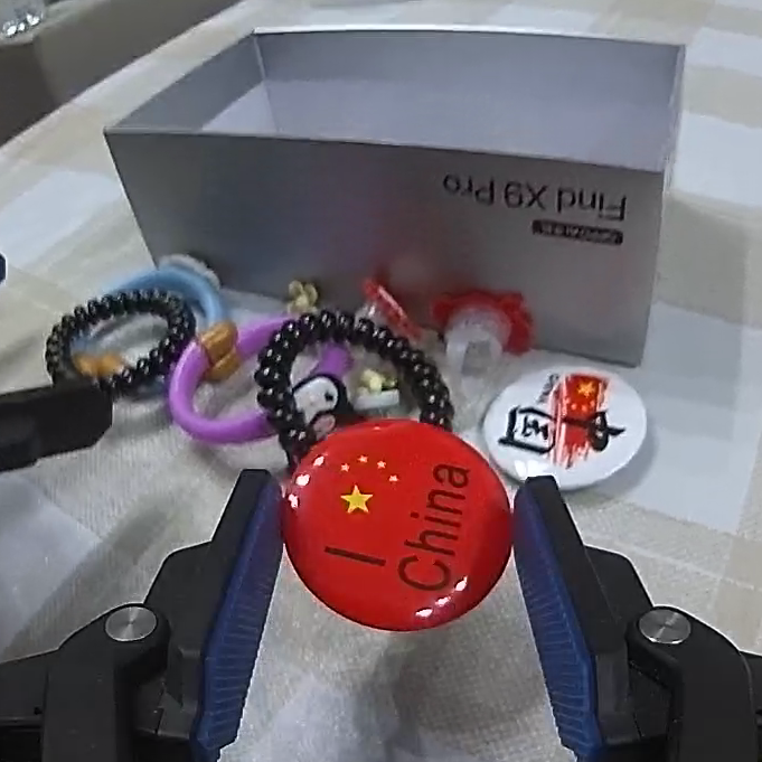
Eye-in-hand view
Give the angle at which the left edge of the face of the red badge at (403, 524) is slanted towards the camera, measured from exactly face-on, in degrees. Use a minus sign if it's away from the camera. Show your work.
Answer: Normal (right, down, forward): (0.01, -0.65, -0.76)
Result: 3
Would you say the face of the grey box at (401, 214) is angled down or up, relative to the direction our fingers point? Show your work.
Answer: Normal (right, down, forward): (-0.41, 0.70, -0.59)
Fingers: (0.03, -0.35, 0.94)
Result: down
